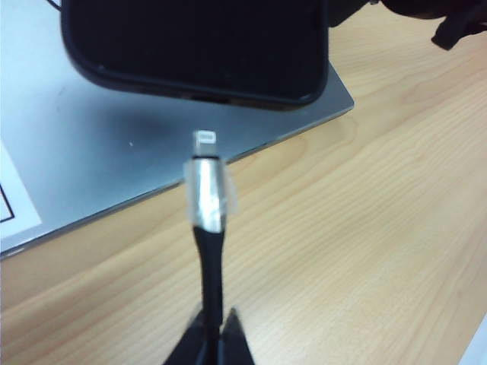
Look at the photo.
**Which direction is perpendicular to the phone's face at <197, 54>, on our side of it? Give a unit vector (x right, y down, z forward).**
[0.37, -0.04, -0.93]

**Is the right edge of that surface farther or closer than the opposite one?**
Farther.

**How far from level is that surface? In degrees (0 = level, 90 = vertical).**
21°.

